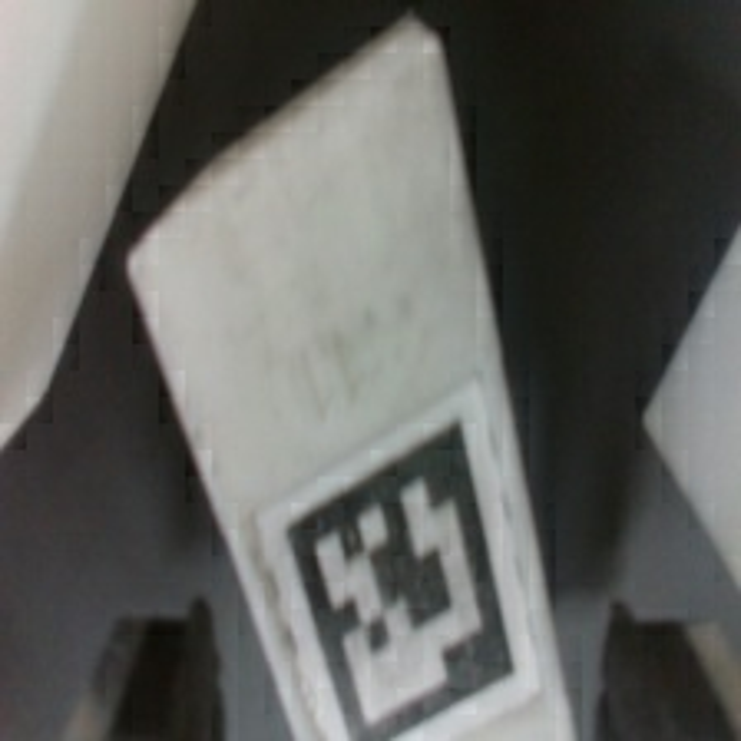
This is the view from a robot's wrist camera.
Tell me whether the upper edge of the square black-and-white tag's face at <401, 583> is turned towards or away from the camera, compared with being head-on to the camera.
towards
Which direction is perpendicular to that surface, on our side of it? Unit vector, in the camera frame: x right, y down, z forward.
(0.02, 0.41, -0.91)
